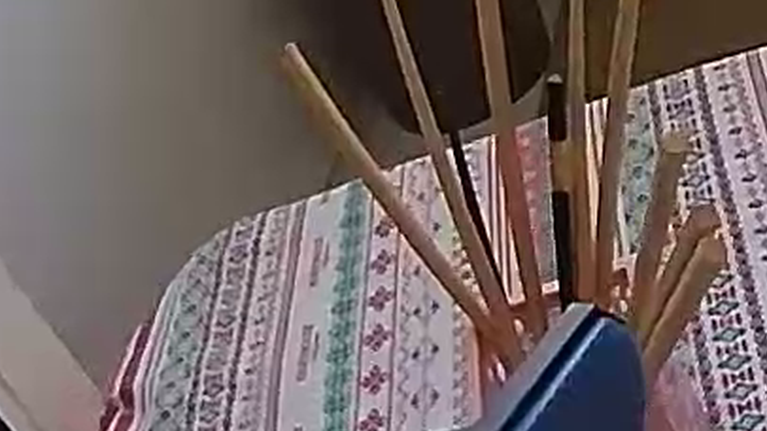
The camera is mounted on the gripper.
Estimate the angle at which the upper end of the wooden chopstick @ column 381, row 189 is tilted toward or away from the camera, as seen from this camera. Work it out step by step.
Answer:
Ends: upper column 281, row 47; lower column 489, row 325
Axis, lower to upper (right, down, forward): x=-0.63, y=-0.77, z=-0.05
Result: toward by 2 degrees
